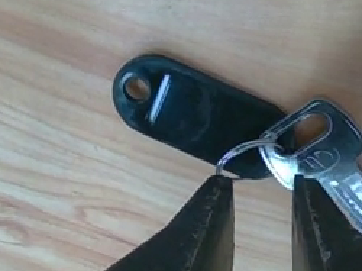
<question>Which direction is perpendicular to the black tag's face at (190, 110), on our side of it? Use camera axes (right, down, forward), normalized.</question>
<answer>x=-0.29, y=0.42, z=-0.86</answer>
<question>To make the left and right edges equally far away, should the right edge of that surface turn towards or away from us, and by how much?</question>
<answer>Turn it 17 degrees away from us</answer>
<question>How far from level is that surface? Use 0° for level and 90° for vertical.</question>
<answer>4 degrees</answer>
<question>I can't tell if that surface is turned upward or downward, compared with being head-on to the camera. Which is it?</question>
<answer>Down</answer>
